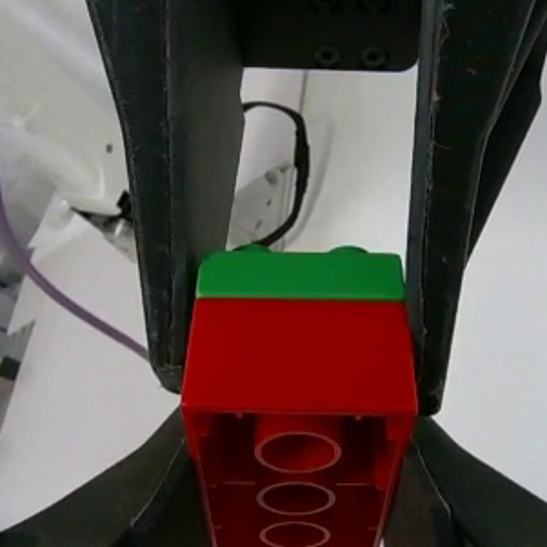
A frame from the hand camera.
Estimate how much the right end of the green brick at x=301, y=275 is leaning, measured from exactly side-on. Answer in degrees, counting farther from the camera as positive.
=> 0
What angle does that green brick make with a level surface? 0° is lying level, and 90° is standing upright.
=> 45 degrees
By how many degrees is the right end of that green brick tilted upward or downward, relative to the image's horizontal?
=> 1 degree down
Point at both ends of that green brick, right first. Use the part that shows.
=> x=404, y=278 and x=197, y=272
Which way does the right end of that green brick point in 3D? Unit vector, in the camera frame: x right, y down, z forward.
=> (1.00, 0.02, -0.03)
